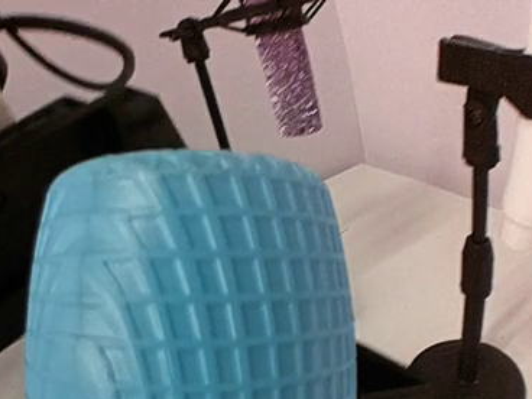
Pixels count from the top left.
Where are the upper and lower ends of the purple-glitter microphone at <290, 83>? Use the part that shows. <276, 31> and <303, 135>
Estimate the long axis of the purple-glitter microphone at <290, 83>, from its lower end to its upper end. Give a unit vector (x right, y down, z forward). (-0.22, -0.91, -0.35)
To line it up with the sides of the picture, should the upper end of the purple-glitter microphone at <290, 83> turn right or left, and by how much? turn it right by 14 degrees
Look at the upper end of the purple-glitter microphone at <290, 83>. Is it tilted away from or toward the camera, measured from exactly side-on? toward
